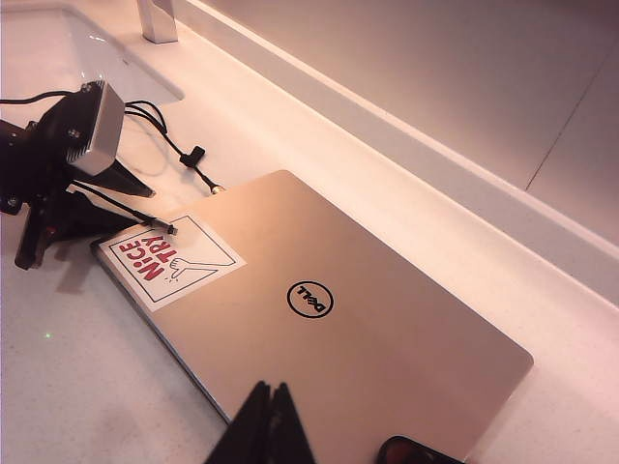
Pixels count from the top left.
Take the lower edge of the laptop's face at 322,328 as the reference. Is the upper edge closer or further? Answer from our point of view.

Further

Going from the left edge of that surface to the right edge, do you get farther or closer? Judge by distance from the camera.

Farther

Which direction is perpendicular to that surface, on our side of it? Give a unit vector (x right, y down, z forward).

[0.17, -0.73, -0.66]

